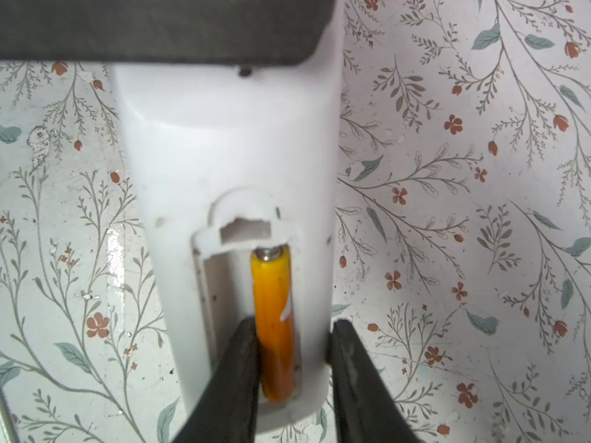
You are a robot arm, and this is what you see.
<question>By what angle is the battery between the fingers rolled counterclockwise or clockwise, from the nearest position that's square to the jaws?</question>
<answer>3 deg counterclockwise</answer>
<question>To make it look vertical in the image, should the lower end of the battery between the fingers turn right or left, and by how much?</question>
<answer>Turn it 5 deg left</answer>
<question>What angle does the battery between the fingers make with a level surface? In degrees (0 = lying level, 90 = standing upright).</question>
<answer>28 deg</answer>
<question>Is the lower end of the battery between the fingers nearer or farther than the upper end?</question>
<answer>Farther</answer>
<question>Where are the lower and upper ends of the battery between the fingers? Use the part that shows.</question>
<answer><280, 401> and <268, 246></answer>
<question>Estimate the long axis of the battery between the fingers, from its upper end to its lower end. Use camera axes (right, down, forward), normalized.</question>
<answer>(0.05, 0.89, 0.46)</answer>
